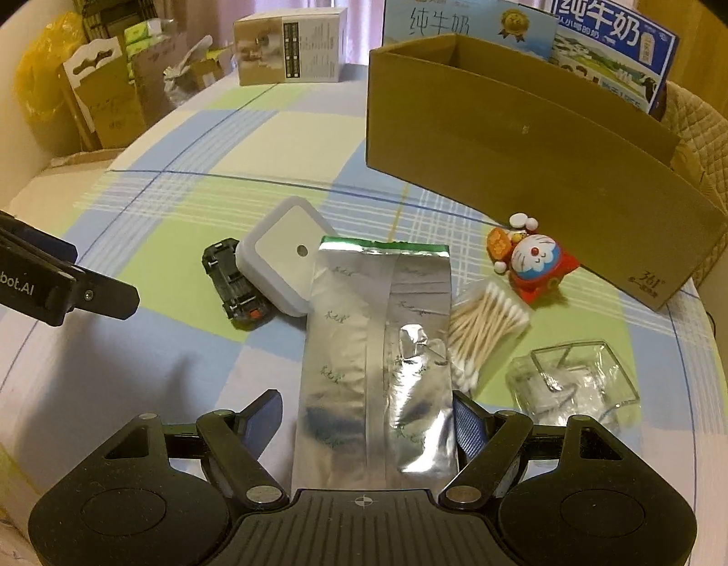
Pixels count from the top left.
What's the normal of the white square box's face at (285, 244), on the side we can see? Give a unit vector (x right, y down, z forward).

x=0.58, y=-0.29, z=-0.76

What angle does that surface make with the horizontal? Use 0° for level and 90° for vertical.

37°.

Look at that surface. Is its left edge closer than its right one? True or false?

True.

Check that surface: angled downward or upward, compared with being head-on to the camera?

Up.

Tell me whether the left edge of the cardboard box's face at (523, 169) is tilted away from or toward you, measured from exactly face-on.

Away.

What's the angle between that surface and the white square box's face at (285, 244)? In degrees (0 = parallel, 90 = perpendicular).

84°.

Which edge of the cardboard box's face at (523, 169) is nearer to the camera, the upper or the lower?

Upper.

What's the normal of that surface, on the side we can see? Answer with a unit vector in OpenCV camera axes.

x=-0.53, y=0.67, z=-0.52

